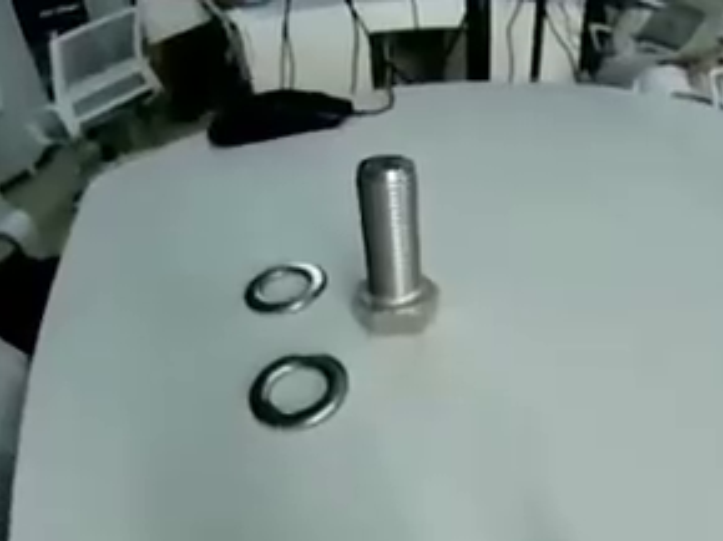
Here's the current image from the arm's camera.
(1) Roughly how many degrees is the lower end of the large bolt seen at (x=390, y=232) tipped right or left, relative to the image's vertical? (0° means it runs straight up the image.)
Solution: 7 deg right
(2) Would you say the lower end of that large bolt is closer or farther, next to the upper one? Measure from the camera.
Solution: farther
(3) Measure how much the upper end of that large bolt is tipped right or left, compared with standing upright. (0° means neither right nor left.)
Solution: 1 deg left
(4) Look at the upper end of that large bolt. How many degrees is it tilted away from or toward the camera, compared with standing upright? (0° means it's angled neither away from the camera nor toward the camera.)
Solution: 0 deg
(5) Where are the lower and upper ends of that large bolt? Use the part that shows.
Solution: (x=398, y=308) and (x=381, y=157)
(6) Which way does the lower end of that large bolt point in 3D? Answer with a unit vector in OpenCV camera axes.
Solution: x=0.13, y=0.81, z=0.57
